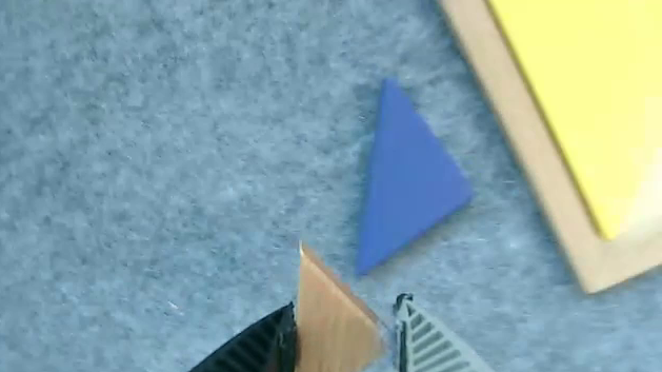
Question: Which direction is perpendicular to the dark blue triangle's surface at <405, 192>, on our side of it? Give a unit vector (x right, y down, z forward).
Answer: (-0.11, 0.19, -0.98)

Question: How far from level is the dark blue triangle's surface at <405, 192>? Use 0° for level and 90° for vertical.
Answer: 1 degree

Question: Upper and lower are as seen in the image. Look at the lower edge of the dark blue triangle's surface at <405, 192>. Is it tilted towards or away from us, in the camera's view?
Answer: away

